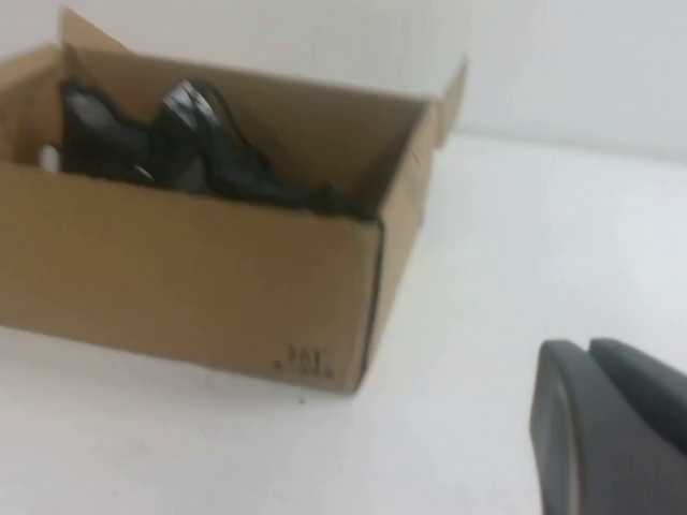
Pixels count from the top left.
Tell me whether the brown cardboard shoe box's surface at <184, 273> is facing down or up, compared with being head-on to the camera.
down

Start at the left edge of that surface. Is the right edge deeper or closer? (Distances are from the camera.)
closer

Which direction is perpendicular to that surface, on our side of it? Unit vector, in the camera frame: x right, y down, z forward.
(-0.22, 0.55, -0.81)

